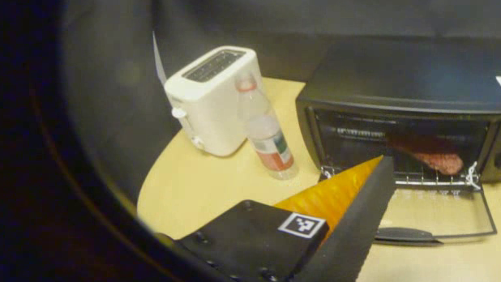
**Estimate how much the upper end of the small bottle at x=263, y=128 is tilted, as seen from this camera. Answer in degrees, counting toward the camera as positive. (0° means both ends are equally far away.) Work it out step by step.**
Ends: upper x=243, y=75; lower x=289, y=178
Axis, lower to upper (right, down, forward): x=-0.33, y=-0.78, z=-0.53
Result: 32

